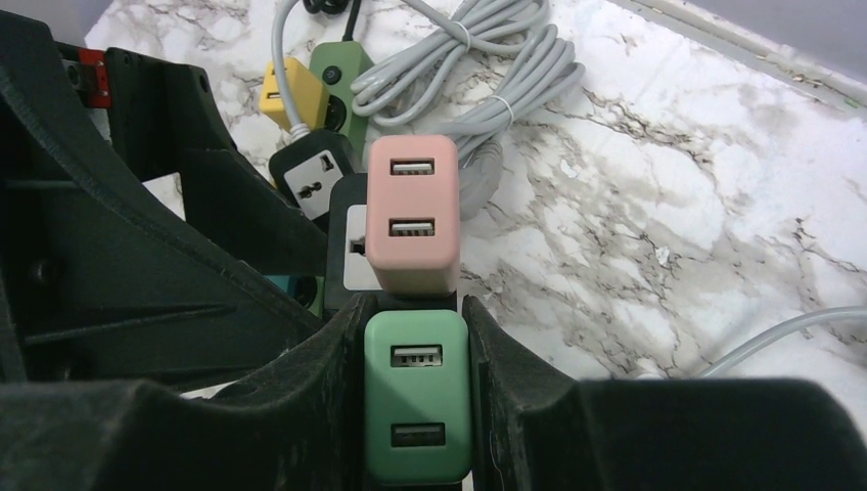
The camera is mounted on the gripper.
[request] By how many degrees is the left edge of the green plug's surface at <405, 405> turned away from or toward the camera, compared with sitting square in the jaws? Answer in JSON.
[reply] {"direction": "away", "degrees": 6}
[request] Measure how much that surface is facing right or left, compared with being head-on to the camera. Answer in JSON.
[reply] {"direction": "left", "degrees": 10}
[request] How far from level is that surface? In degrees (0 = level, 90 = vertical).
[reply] 9°
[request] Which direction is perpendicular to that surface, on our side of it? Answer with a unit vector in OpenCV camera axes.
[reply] [-0.12, -0.14, -0.98]
